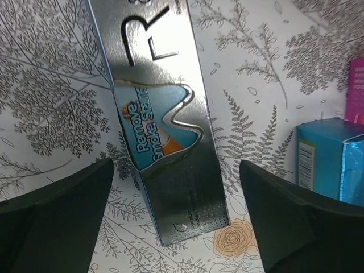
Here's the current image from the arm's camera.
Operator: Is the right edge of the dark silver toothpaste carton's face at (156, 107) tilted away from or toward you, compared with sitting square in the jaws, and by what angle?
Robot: 8° away from me
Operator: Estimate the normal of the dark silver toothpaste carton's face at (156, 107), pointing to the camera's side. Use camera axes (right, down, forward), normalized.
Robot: [0.16, 0.23, -0.96]
